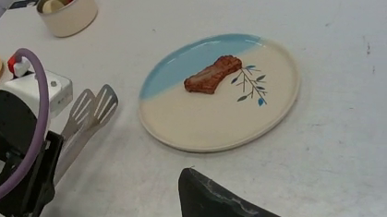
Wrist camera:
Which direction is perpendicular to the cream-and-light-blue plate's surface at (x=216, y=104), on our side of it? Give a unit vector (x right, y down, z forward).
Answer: (-0.23, -0.66, -0.71)
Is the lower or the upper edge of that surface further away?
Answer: Upper
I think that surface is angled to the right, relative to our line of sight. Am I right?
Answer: No
